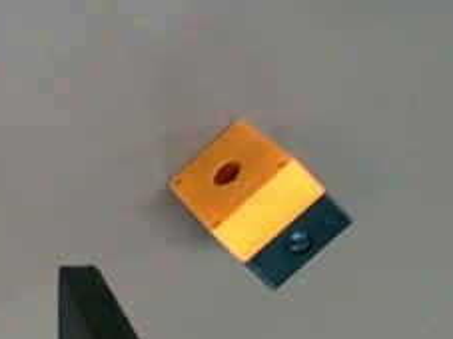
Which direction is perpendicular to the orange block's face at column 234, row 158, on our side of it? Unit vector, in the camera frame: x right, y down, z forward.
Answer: (-0.56, -0.58, -0.59)
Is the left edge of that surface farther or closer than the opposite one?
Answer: Farther.
